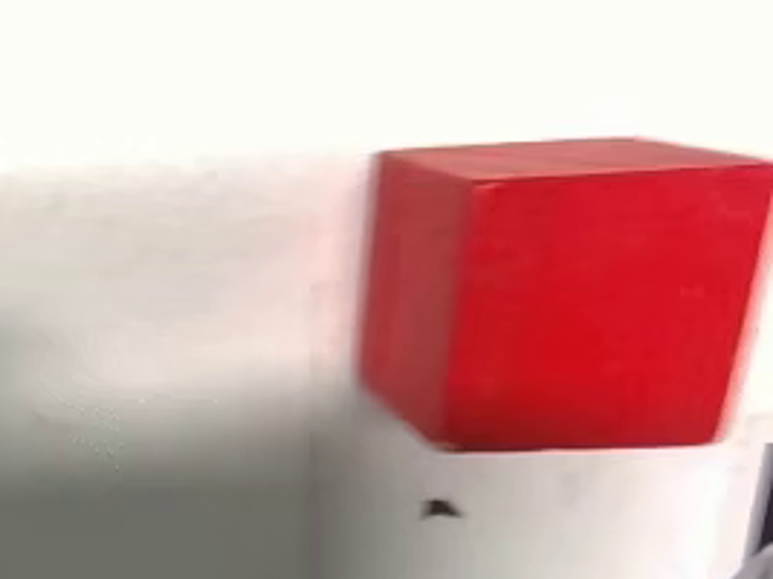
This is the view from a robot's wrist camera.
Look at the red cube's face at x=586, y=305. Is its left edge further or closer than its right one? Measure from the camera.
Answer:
closer
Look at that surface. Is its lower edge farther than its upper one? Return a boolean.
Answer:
true
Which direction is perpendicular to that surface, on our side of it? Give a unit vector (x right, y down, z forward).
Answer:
[0.30, 0.25, -0.92]
